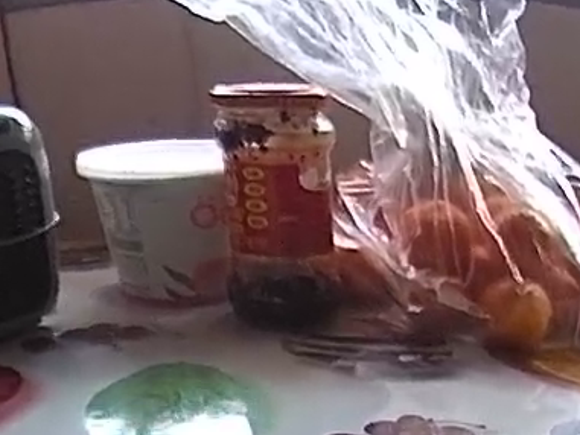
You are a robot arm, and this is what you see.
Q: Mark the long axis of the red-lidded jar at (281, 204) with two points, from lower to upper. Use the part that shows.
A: (282, 328) and (276, 82)
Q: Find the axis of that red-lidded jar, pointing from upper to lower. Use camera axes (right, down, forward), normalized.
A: x=-0.02, y=0.98, z=0.21
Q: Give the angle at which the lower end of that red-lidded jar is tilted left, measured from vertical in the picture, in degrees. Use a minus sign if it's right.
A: -1
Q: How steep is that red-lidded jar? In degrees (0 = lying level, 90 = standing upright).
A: 87 degrees.
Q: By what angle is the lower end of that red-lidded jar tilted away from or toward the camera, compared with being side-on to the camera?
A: Away by 11 degrees.
